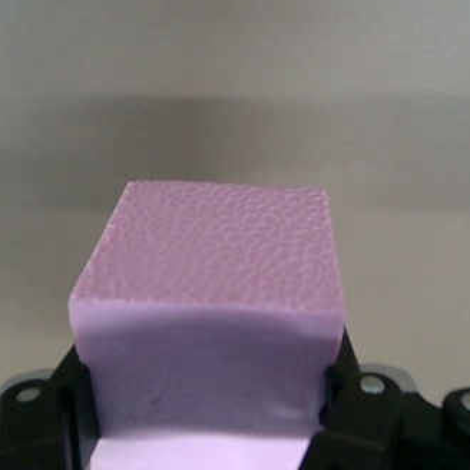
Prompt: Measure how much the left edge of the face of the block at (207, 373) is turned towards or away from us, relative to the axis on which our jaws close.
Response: 2° away

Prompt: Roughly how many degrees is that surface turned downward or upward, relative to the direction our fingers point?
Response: 14° down

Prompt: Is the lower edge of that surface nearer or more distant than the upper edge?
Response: more distant

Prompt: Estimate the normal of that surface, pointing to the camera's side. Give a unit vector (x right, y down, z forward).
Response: [-0.05, 0.52, -0.86]

